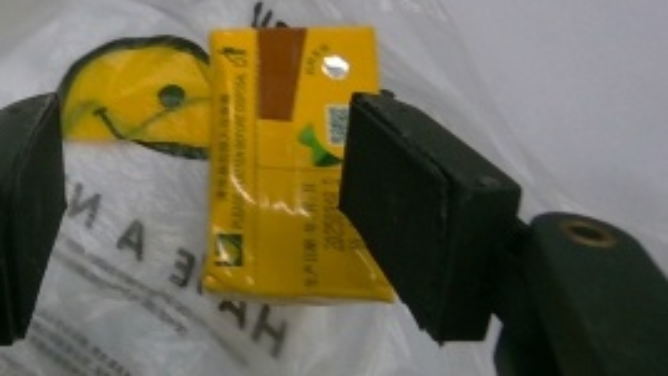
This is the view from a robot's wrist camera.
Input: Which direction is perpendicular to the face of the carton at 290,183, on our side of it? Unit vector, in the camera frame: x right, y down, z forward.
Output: x=0.11, y=0.05, z=-0.99
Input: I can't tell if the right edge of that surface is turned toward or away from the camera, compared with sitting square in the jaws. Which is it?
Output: toward
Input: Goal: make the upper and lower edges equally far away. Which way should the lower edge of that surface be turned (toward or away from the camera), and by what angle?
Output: turn it toward the camera by 2°
